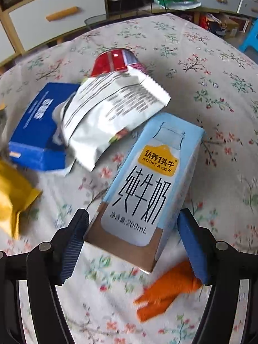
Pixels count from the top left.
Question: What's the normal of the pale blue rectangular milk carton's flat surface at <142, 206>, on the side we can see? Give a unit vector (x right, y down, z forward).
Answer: x=-0.06, y=-0.35, z=-0.94

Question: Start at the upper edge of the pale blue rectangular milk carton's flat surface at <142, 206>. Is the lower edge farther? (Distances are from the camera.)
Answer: no

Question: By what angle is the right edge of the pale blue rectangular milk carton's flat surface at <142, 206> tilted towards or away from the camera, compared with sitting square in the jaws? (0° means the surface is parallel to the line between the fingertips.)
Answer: towards by 2°

